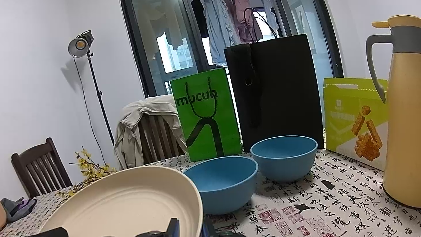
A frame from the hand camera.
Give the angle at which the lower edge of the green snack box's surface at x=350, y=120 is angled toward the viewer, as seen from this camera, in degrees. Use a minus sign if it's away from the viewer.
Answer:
-8
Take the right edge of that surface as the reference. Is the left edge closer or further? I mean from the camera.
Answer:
Further.
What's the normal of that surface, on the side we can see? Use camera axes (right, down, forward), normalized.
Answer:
[-0.95, 0.18, -0.27]
